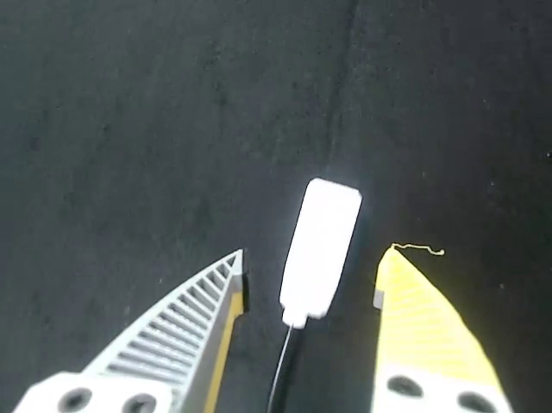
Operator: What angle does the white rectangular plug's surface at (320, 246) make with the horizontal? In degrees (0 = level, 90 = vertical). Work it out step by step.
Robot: Normal (right, down, forward): (-0.09, 0.04, -1.00)
Up: (-0.10, -0.08, -0.99)
Result: 7 degrees
